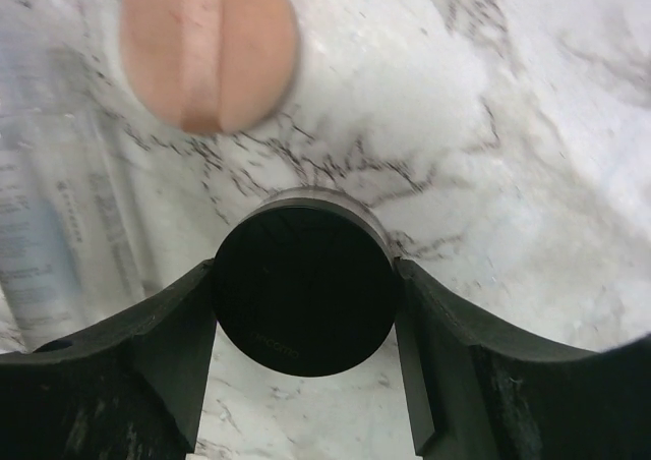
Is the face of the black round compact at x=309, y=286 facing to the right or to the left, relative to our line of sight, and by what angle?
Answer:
To the left by 8°
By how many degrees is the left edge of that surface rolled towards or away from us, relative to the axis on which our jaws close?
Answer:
Away from us by 5°
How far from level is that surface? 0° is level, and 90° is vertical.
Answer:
2°
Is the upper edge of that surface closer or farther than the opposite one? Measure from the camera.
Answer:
Closer
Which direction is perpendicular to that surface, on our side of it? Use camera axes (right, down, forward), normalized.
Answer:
x=-0.10, y=0.27, z=-0.96
